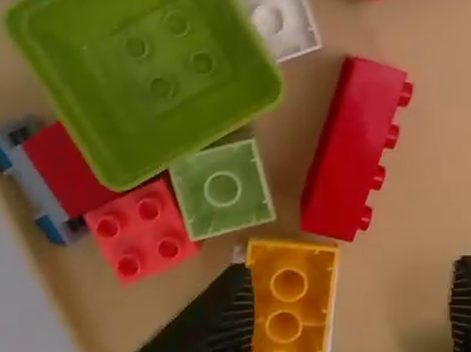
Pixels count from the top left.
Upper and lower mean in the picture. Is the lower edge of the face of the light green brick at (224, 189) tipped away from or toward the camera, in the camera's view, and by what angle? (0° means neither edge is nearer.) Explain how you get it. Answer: Normal (right, down, forward): x=-0.14, y=0.32, z=-0.94
Result: Away by 20°
